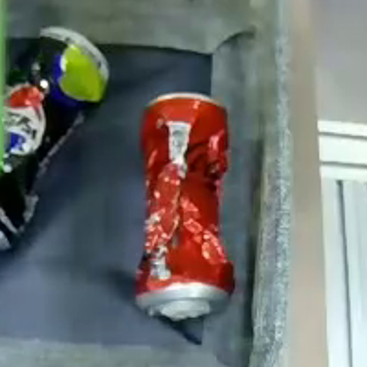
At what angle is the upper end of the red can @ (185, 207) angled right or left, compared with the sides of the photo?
right by 1 degree

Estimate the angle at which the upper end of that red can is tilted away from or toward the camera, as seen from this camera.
away by 25 degrees

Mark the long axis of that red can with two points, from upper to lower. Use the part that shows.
(186, 94) and (184, 320)

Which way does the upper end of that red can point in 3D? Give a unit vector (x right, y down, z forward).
[0.01, -0.89, 0.45]

